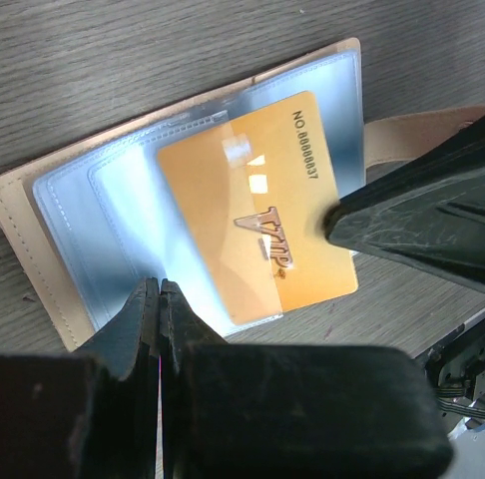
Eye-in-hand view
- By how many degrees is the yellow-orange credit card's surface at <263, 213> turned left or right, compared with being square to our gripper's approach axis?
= 1 deg right
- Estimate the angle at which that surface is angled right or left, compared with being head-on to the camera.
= 15 deg right
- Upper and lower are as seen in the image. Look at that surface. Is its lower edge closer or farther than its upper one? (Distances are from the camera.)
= Farther
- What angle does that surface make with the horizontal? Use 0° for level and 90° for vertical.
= 25 deg
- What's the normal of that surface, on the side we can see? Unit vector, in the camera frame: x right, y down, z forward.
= (0.19, 0.39, -0.90)
